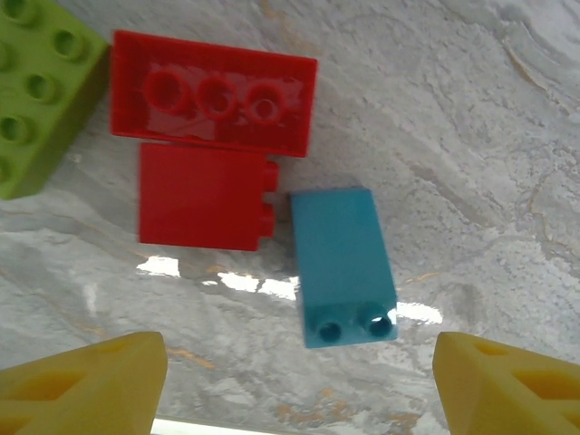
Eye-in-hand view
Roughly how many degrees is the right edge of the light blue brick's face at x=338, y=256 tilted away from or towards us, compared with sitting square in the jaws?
away from us by 3 deg
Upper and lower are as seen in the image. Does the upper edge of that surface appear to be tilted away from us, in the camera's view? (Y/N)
Y
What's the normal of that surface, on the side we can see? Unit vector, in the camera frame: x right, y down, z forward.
(0.03, -0.58, -0.82)
